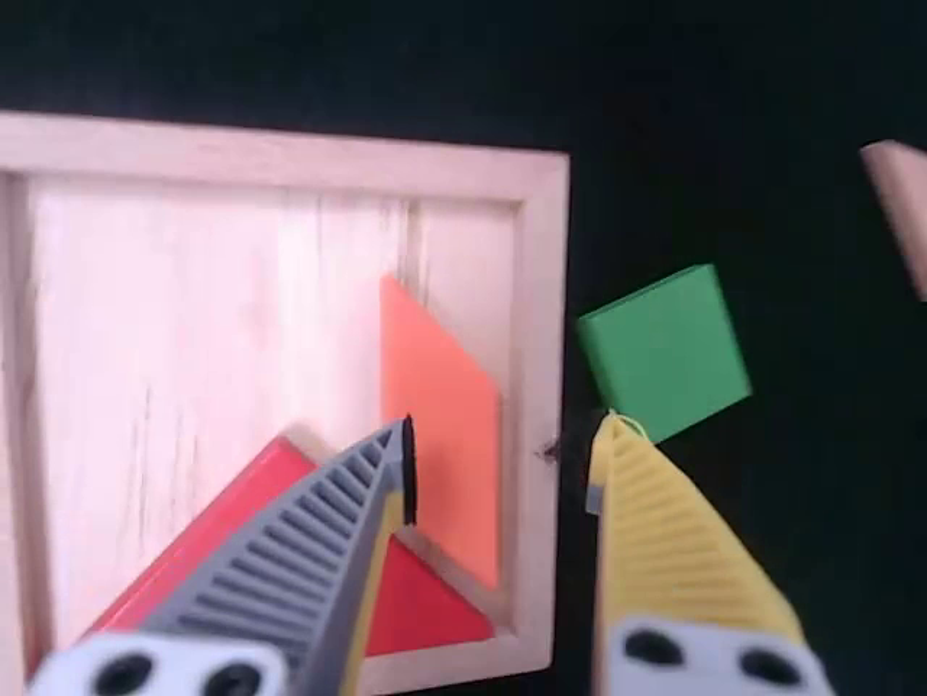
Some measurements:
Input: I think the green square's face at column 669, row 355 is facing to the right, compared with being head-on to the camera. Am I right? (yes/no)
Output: yes
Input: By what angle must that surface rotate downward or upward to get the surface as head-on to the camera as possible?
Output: turn it 5° up
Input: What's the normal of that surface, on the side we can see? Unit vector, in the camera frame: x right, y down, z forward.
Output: (0.26, 0.06, -0.96)
